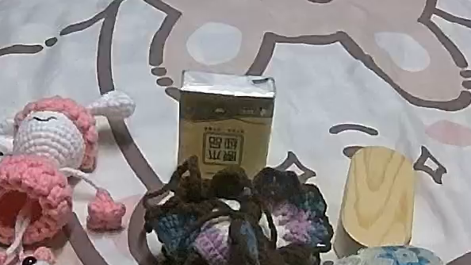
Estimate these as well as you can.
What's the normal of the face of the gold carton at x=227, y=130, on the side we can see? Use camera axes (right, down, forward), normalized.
(-0.01, 0.50, -0.87)
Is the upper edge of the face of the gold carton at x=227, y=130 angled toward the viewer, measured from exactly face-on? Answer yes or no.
yes
